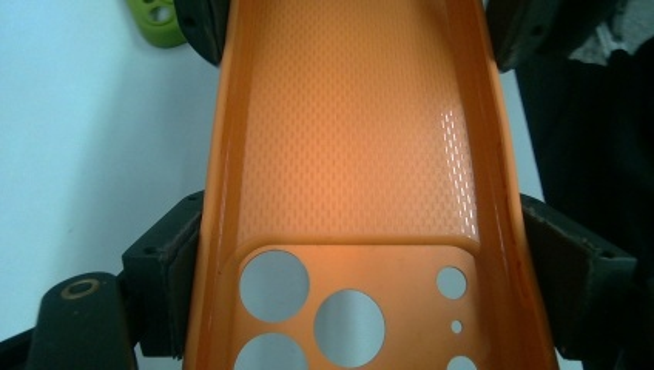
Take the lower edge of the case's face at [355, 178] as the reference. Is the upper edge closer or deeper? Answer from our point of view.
Deeper.
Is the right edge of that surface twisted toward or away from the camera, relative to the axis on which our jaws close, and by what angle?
3 deg away.
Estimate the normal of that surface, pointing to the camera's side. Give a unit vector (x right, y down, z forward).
x=0.04, y=-0.33, z=-0.94
